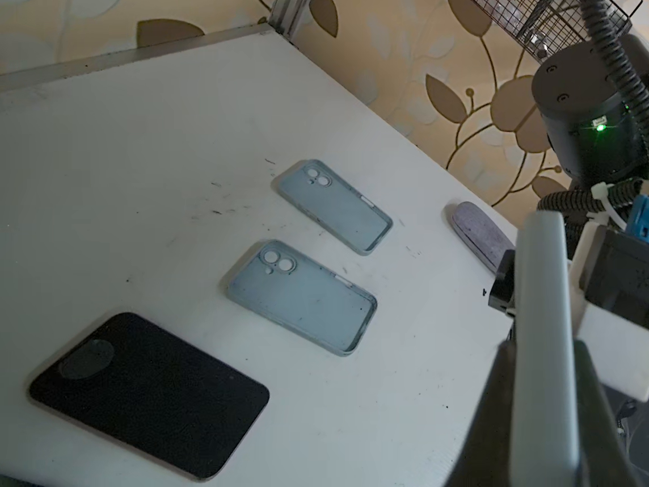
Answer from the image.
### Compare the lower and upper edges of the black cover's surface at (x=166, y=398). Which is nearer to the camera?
The lower edge

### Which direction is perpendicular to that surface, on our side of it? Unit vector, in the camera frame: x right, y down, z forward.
x=0.30, y=-0.50, z=-0.81

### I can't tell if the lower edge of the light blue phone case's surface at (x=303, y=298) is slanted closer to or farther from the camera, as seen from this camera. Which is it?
Closer to the camera

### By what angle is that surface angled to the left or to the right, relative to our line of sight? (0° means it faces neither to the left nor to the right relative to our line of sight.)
To the right by 17 degrees

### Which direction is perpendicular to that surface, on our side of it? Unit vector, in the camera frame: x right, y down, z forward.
x=0.30, y=-0.52, z=-0.80

